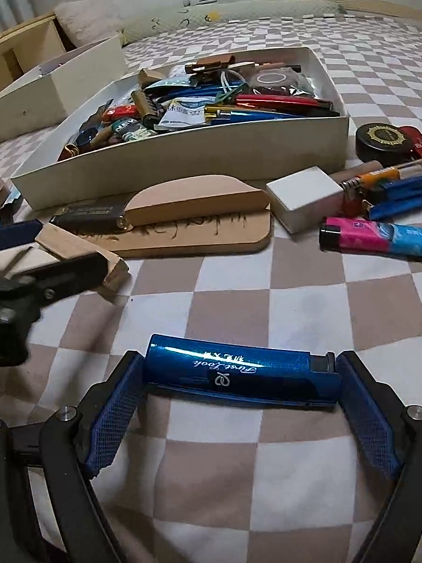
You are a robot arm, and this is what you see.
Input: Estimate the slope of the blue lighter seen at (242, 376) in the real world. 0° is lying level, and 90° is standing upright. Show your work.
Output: Ends: right (341, 385); left (144, 358)
Axis, left to right (right, down, forward): [0.97, 0.11, -0.22]
Up: [-0.23, -0.60, -0.77]
Result: 6°
